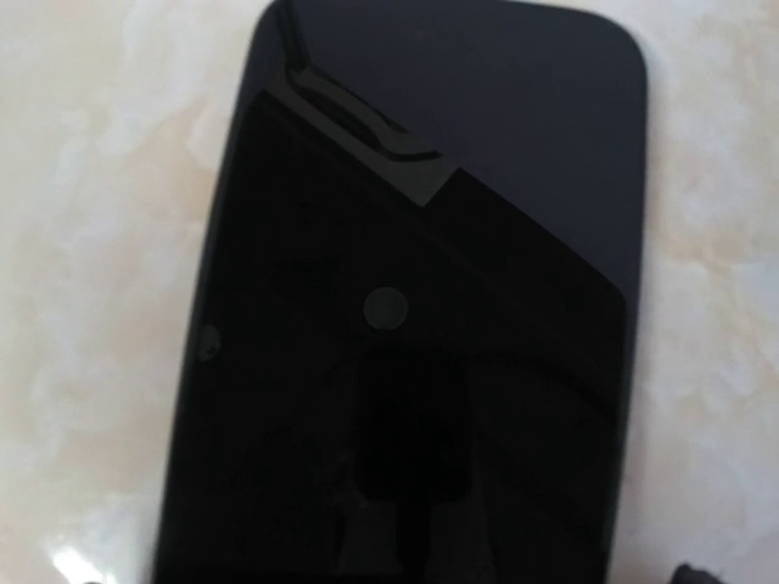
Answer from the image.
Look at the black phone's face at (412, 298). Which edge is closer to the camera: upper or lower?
the lower edge
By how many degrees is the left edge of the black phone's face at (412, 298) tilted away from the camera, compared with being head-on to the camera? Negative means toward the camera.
1
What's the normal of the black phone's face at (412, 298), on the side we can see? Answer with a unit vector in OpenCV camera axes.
(-0.05, -0.18, -0.98)
